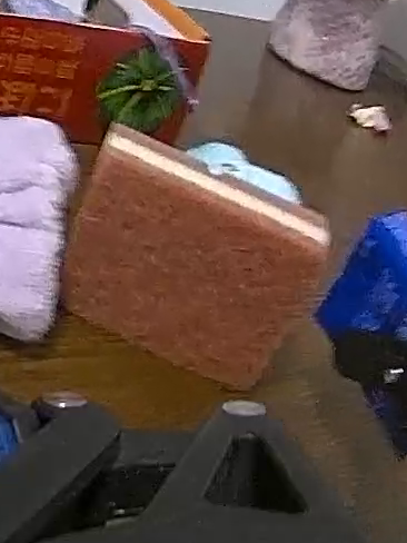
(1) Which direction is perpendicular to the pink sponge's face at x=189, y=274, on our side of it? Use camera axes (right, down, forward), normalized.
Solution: (-0.09, 0.47, -0.88)
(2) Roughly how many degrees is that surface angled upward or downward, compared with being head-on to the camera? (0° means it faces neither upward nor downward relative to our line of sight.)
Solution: 28 degrees down
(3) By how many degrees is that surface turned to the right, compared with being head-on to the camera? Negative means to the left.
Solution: -7
